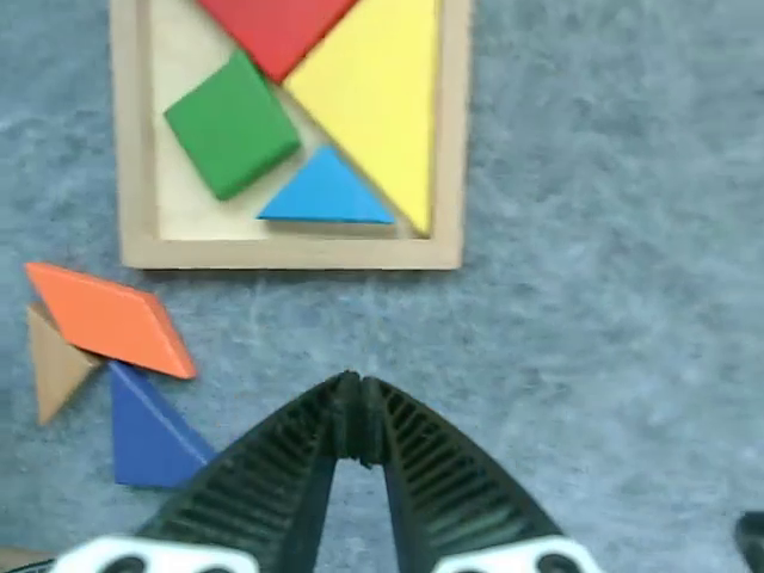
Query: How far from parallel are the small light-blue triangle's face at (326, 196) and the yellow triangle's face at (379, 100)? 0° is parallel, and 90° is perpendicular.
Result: 1 degree
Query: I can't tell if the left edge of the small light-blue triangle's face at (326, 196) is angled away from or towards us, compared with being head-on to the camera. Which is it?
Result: away
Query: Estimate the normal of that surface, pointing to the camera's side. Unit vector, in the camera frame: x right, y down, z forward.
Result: (-0.16, 0.11, -0.98)
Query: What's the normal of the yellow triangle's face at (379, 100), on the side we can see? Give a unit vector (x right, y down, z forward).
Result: (-0.15, 0.11, -0.98)
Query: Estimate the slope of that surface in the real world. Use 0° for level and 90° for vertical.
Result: 1 degree
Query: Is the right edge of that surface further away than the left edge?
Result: no
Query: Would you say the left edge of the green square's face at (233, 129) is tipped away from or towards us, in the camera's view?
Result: away
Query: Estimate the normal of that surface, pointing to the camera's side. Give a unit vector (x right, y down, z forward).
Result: (-0.17, 0.09, -0.98)
